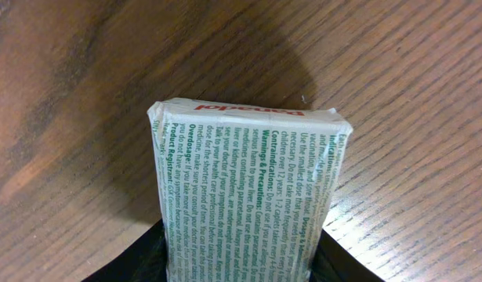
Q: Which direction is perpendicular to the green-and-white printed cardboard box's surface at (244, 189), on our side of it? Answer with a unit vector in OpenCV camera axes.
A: x=0.01, y=0.22, z=-0.97
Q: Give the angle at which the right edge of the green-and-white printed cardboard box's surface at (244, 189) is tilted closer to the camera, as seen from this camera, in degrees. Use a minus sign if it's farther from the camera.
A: -1
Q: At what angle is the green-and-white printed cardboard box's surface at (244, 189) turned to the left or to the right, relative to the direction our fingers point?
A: 0°.
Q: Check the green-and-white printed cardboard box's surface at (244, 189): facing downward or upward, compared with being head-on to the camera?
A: Down.
